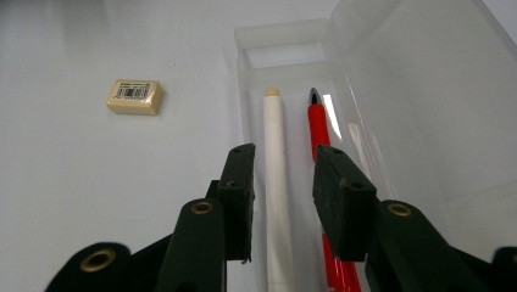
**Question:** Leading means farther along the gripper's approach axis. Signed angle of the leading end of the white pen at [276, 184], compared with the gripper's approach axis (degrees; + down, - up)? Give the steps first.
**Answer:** Ends: upper [272, 88]; lower [280, 291]
Axis, lower to upper (right, down, forward): (-0.01, -0.89, 0.46)
Fingers: (-0.01, -0.29, 0.96)
Result: -46

